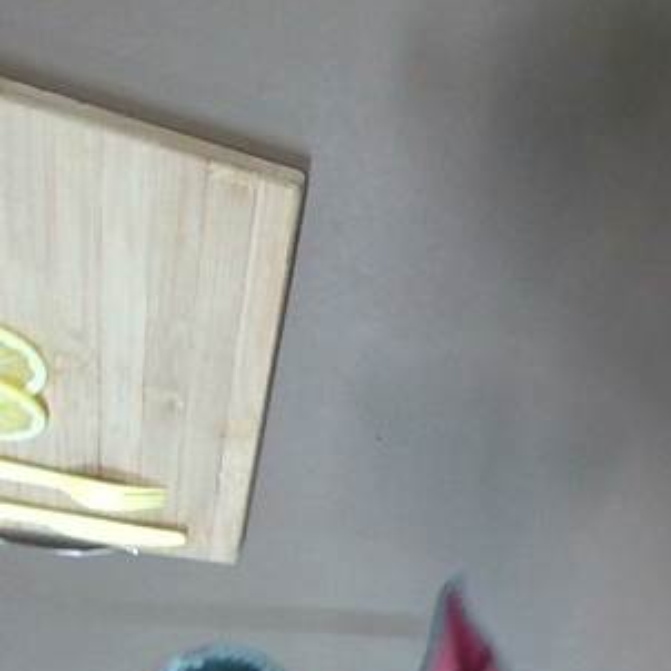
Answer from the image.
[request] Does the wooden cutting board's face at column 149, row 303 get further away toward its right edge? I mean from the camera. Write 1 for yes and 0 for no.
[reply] 0
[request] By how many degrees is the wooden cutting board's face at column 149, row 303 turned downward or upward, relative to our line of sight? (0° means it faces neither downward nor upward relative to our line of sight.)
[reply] Down by 41 deg.
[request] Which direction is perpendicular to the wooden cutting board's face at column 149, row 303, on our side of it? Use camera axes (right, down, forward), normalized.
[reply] (-0.20, 0.64, -0.74)
